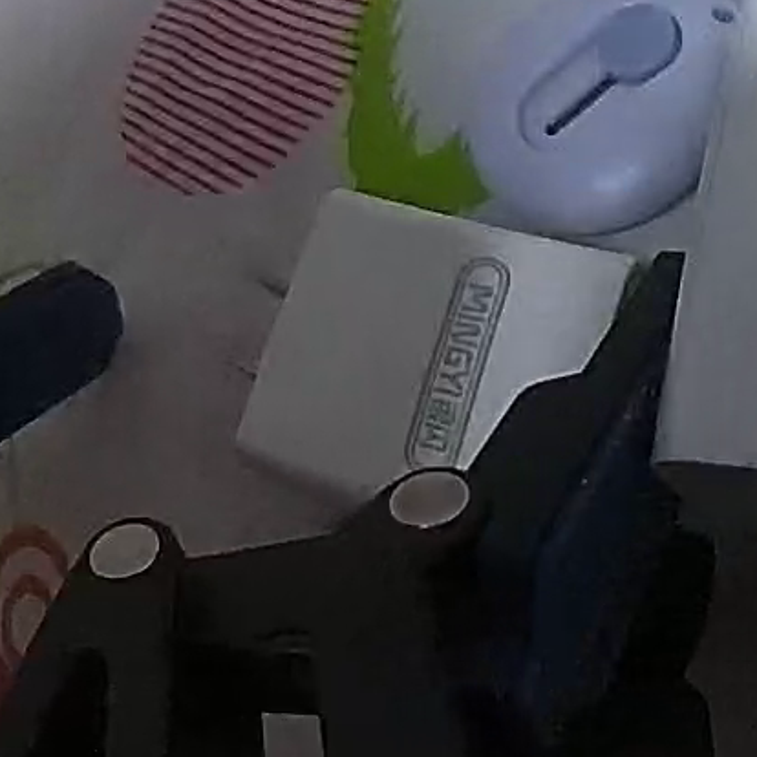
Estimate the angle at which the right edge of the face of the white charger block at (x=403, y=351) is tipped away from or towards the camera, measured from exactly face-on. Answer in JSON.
{"direction": "towards", "degrees": 31}

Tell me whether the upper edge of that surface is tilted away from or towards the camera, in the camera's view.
away

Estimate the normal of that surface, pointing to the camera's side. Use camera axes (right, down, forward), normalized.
x=-0.51, y=-0.31, z=-0.80

